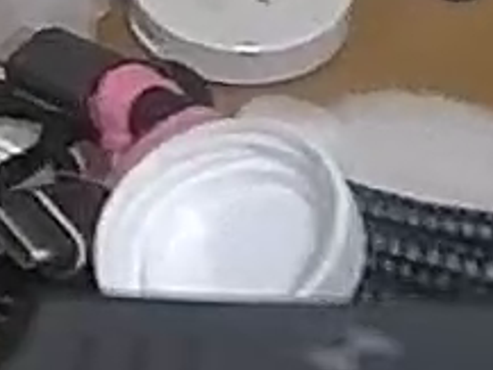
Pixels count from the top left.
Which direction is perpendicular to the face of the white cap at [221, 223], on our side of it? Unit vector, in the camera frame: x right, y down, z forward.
x=-0.24, y=-0.50, z=-0.84
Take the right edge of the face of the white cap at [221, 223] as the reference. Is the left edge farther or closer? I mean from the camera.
Farther.
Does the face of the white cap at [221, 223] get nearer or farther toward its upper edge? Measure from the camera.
Farther.
